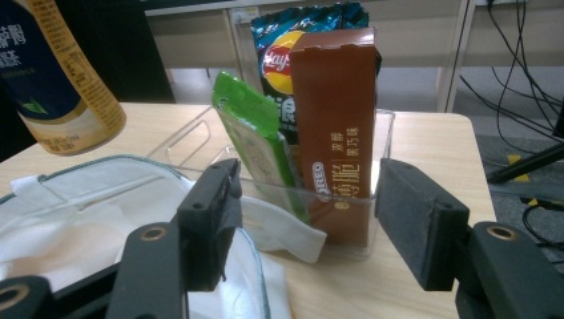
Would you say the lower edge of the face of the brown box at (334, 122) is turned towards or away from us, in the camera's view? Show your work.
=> Normal (right, down, forward): (-0.25, 0.59, -0.77)
Result: Away.
